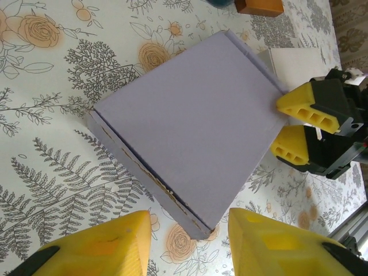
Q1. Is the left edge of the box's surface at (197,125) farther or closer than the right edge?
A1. closer

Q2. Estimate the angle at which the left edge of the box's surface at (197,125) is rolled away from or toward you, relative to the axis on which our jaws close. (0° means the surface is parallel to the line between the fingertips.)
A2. toward by 26°

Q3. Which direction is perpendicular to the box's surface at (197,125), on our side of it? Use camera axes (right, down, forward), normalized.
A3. [0.41, -0.39, -0.83]

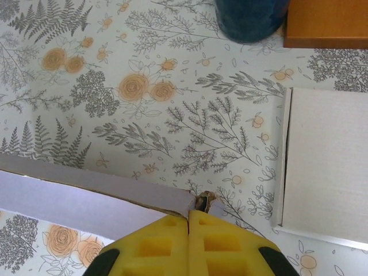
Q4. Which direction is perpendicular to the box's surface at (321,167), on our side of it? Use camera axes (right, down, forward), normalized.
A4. [-0.22, -0.29, -0.93]

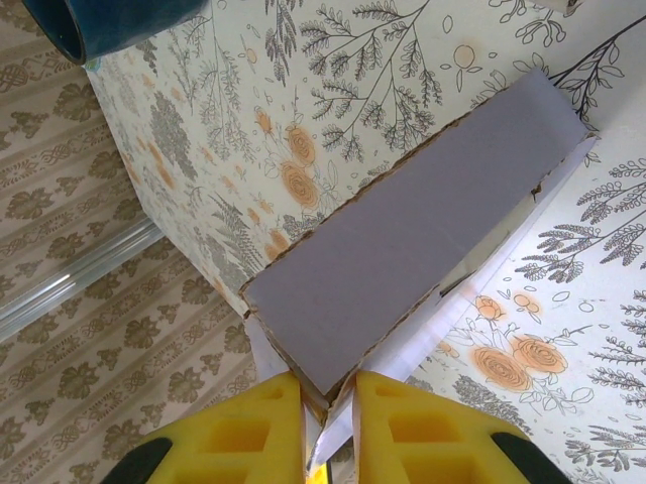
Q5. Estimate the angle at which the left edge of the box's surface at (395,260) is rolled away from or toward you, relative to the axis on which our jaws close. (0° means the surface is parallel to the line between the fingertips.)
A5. toward by 11°

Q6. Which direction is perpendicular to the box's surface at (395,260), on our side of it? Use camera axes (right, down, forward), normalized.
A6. [0.18, -0.37, -0.91]

